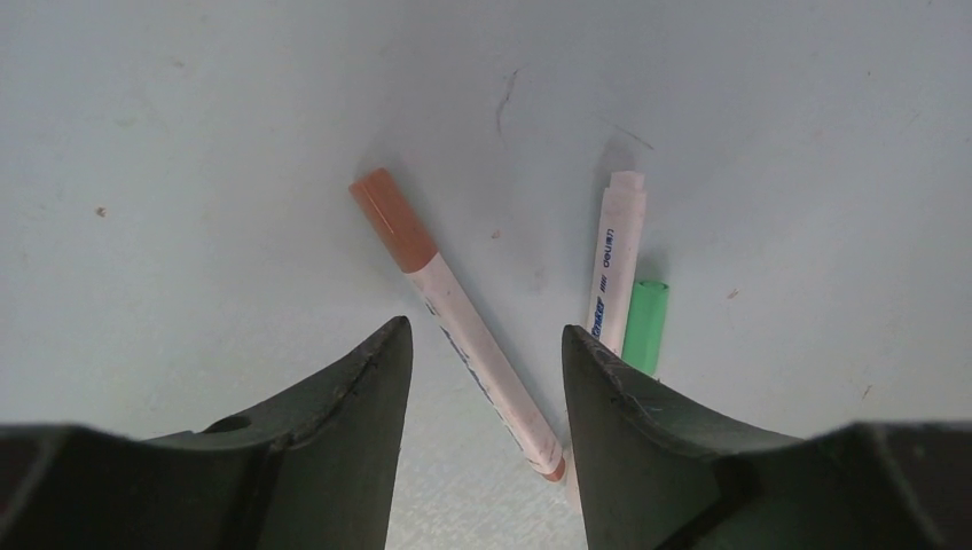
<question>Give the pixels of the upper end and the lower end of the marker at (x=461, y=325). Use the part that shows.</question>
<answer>(x=366, y=176) and (x=560, y=479)</answer>
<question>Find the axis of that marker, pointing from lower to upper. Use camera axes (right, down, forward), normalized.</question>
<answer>x=-0.48, y=-0.81, z=-0.34</answer>
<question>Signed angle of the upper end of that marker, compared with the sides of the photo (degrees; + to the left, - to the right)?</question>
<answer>33</answer>
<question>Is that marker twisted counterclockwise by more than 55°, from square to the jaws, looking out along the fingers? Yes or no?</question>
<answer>no</answer>
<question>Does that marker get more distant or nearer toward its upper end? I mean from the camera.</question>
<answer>nearer</answer>
